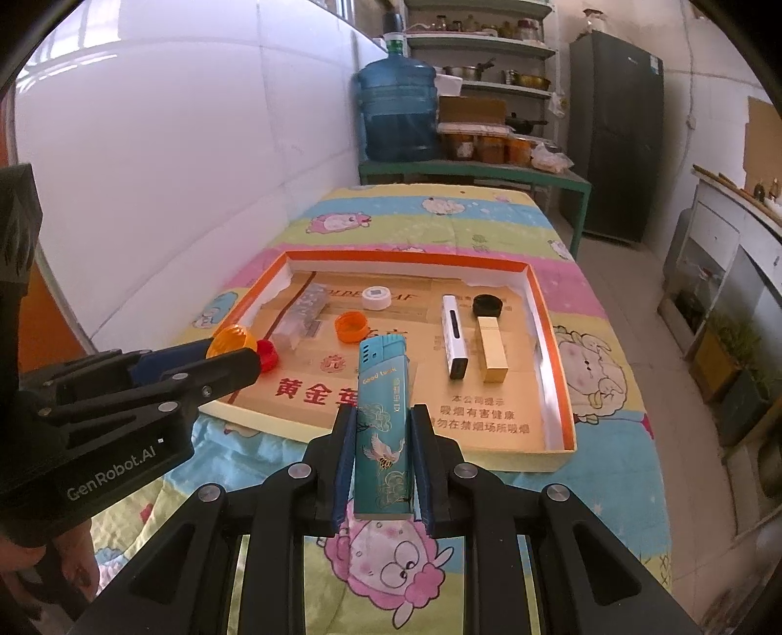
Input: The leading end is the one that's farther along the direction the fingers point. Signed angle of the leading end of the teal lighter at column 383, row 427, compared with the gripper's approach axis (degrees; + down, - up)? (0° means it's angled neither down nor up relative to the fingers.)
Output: -39
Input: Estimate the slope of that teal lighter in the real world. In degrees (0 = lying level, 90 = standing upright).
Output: 11 degrees
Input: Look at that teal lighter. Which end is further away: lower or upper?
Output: the upper end
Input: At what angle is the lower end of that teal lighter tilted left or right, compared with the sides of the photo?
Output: 0 degrees
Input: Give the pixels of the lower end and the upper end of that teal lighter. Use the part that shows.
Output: column 383, row 519 and column 382, row 334
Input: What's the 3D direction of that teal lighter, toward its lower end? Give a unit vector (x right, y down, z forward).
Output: x=0.02, y=0.77, z=-0.64
